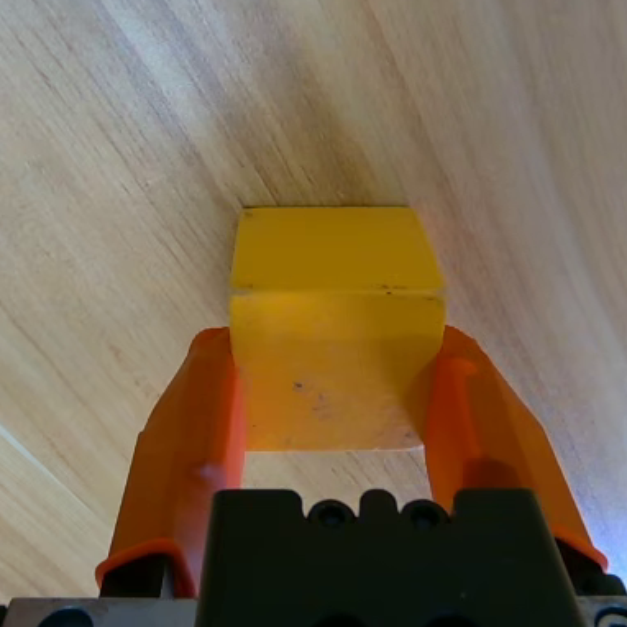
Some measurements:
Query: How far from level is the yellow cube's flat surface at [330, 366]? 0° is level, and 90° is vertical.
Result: 5°
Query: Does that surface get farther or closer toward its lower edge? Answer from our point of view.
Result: farther
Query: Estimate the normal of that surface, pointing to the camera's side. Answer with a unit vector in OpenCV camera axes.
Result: (-0.01, 0.60, -0.80)
